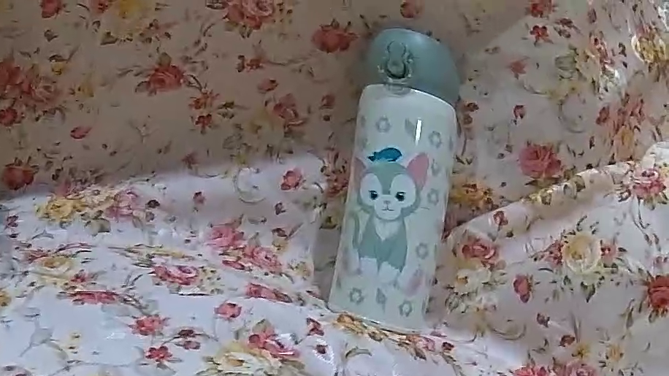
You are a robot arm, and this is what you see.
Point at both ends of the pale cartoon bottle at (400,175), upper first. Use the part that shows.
(417,32) and (369,320)
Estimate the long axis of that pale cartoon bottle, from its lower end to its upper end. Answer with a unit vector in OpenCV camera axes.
x=0.21, y=-0.98, z=0.06
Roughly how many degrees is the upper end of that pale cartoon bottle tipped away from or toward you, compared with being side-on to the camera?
Away by 7°
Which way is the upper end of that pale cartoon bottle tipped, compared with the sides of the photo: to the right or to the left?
Right
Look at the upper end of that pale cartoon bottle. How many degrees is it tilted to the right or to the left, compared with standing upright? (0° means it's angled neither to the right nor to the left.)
Left by 4°
